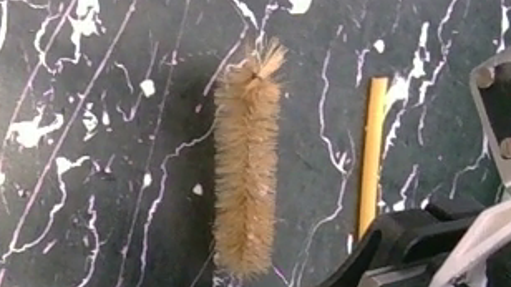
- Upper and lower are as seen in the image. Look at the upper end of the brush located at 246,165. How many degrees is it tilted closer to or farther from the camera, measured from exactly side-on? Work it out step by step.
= Ends: upper 251,42; lower 242,279
Axis, lower to upper (right, down, forward): (0.02, -0.99, -0.11)
Result: Closer by 8°
